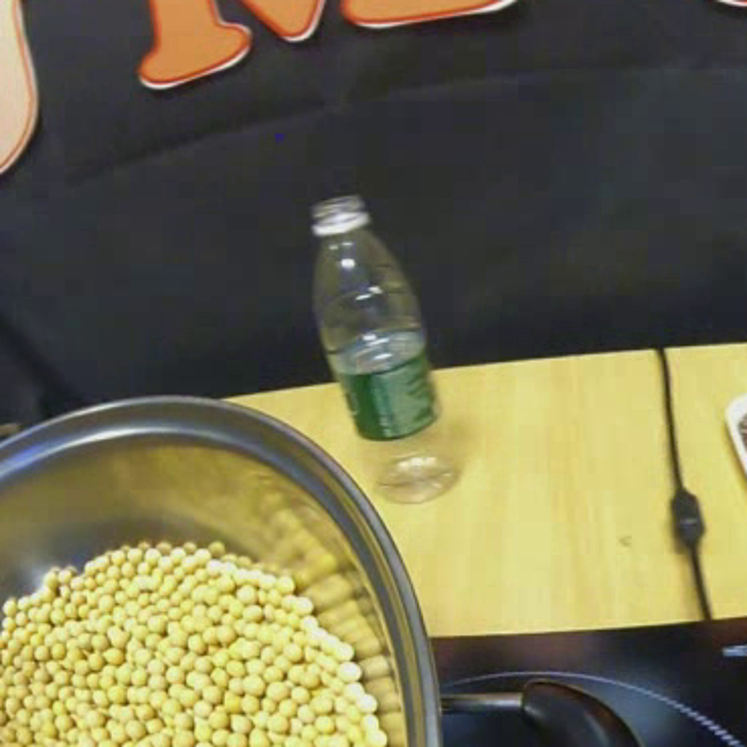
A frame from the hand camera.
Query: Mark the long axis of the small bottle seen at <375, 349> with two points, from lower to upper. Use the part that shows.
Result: <421, 500> and <334, 198>
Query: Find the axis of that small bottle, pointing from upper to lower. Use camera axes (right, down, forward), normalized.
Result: (0.25, 0.92, 0.30)
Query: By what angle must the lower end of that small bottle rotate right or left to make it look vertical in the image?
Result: Turn it 16° left
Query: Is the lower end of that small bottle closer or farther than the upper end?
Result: Farther
